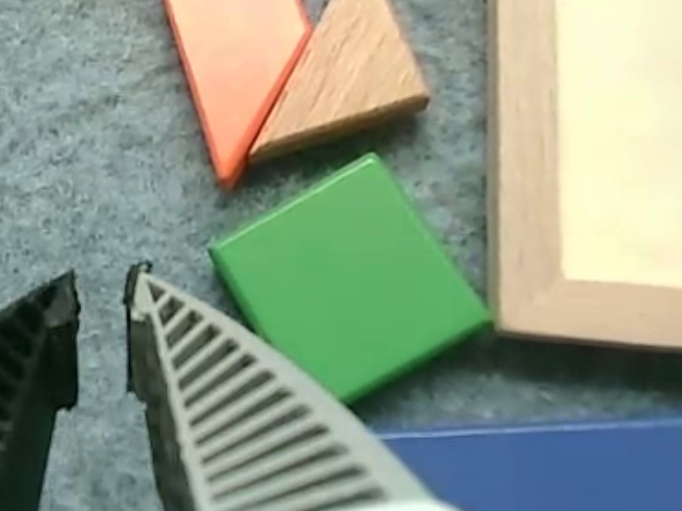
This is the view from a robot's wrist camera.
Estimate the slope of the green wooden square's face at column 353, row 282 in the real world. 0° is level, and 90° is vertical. 1 degree
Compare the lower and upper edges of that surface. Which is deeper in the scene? upper
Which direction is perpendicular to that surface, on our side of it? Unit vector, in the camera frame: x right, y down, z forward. (0.06, -0.21, -0.98)
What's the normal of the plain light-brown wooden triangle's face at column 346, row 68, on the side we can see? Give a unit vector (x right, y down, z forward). (0.05, -0.20, -0.98)
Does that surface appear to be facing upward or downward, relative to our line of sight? up
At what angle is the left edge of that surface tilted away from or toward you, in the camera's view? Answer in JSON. {"direction": "toward", "degrees": 3}
